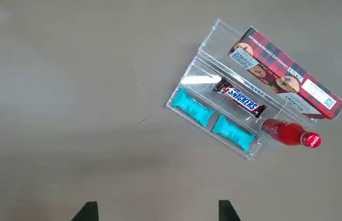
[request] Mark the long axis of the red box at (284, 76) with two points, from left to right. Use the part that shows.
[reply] (238, 39) and (334, 117)
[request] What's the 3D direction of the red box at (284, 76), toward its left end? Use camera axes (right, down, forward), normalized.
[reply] [-0.79, -0.61, -0.01]
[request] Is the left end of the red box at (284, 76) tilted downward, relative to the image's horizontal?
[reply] No.
